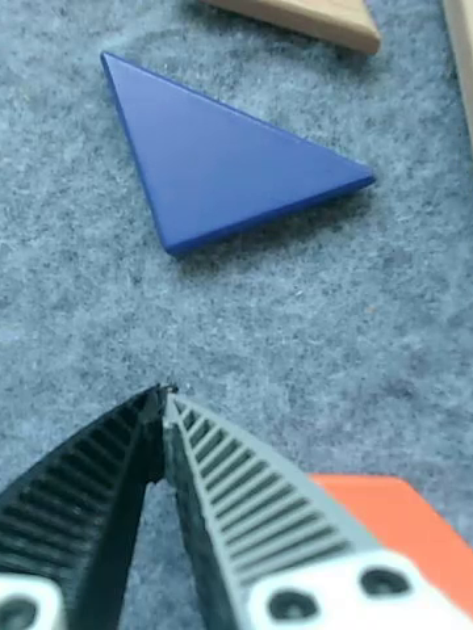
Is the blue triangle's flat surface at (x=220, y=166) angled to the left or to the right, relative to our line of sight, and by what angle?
5 degrees left
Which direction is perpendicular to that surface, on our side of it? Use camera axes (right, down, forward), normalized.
[-0.06, -0.04, -1.00]
